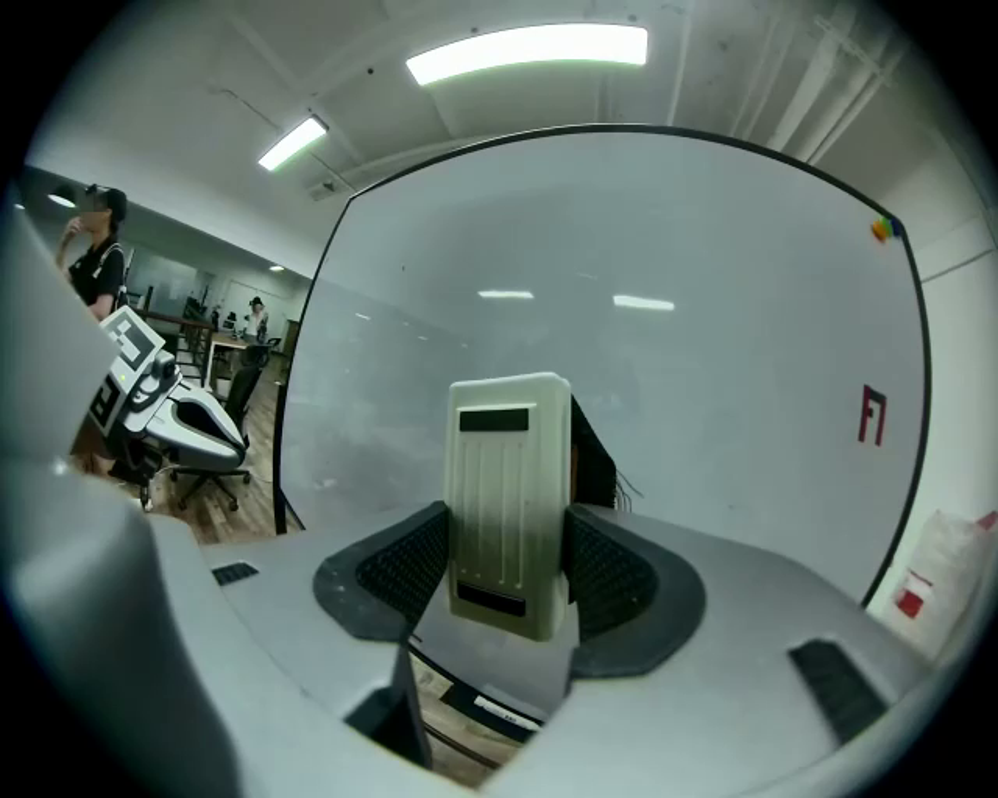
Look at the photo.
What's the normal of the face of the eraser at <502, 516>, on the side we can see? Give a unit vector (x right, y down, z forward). x=-0.35, y=-0.15, z=-0.92
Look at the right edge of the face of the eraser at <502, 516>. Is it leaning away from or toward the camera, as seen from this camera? Toward the camera.
